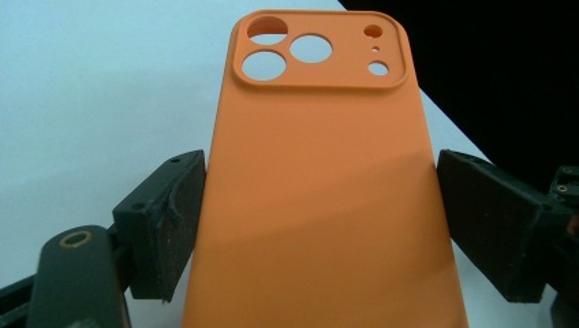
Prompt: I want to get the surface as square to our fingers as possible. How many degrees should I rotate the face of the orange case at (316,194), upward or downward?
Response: turn it downward by 40°

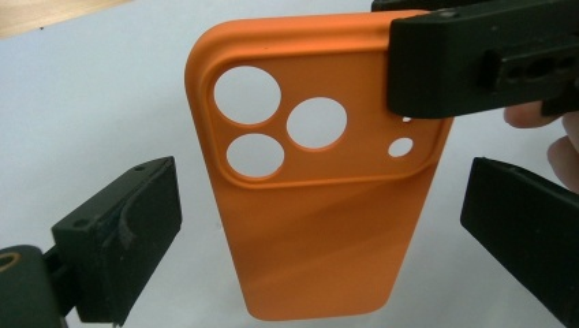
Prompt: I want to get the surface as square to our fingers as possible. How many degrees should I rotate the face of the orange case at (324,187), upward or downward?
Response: turn it upward by 23°

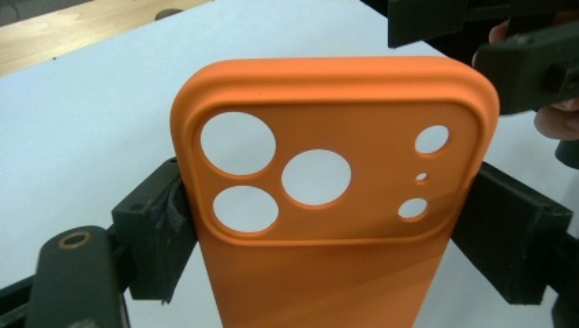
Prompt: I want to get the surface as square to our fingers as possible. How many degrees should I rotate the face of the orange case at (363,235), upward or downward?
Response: turn it upward by 18°

